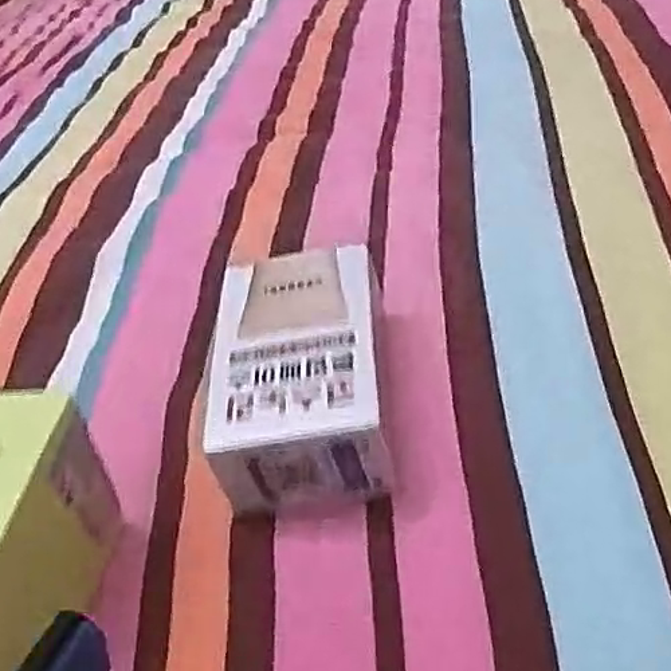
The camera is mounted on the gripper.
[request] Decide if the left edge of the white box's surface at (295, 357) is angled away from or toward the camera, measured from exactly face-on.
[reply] away
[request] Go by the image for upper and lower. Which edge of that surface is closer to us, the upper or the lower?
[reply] lower
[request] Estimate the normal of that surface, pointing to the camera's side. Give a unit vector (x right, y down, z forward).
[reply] [-0.20, -0.73, -0.65]
